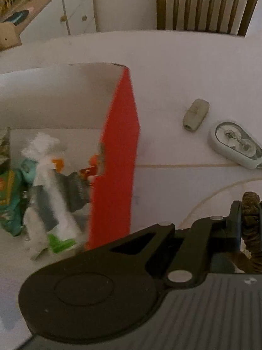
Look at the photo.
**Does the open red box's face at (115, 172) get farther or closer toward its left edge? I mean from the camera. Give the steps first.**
Normal (right, down, forward): (0.97, 0.01, -0.25)
Result: Closer.

